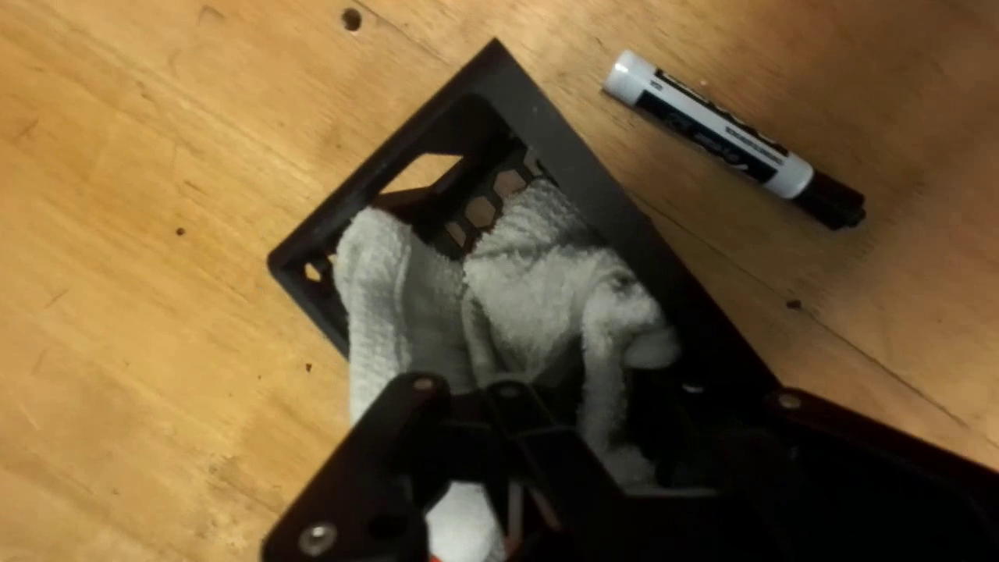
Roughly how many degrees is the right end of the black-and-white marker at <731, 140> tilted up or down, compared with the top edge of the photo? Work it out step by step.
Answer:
Ends: right <859, 221>; left <613, 66>
Result: 32° down
